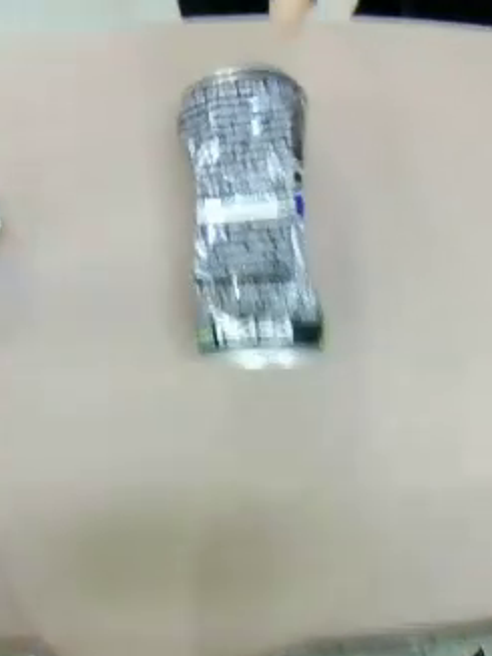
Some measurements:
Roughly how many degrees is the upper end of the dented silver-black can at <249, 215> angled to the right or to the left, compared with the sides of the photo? 3 degrees left
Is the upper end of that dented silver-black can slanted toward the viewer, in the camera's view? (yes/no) no
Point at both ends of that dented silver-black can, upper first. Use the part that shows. <240, 68> and <257, 362>
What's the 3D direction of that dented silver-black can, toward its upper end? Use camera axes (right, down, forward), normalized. x=-0.05, y=-0.99, z=0.09
